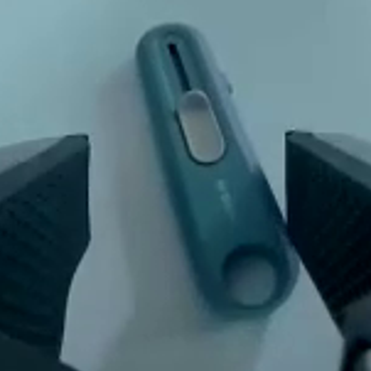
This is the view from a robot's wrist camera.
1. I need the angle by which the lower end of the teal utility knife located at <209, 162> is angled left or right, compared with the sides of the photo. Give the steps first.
Ends: lower <265, 313>; upper <162, 24>
Result: 20 deg right
